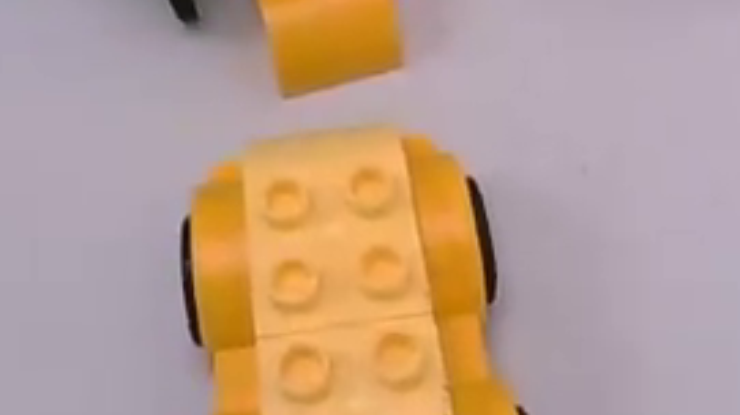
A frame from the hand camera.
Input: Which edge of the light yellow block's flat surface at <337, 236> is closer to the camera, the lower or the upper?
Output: lower
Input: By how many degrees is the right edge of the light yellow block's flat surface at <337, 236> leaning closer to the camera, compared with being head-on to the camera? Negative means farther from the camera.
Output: 4
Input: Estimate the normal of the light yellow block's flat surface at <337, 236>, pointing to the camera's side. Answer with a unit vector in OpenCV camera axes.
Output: [-0.04, -0.45, -0.89]
